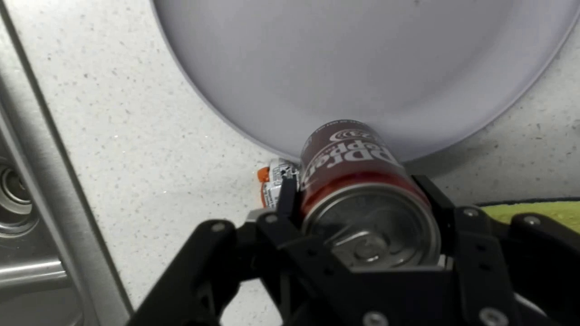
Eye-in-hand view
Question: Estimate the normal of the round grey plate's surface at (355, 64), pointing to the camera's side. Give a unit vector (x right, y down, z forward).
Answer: x=-0.05, y=0.32, z=-0.95

